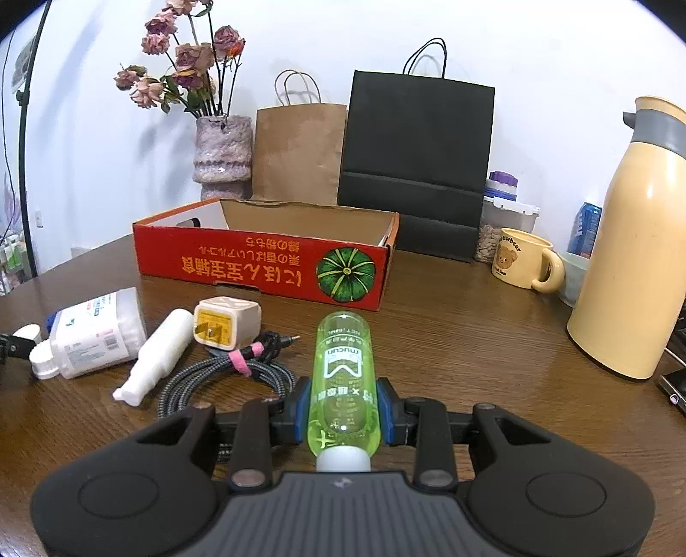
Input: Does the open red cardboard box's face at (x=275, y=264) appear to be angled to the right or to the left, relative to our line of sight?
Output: left
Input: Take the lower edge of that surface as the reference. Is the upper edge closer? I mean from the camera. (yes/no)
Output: yes
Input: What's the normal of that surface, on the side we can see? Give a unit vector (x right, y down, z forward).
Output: [-0.20, 0.39, -0.90]
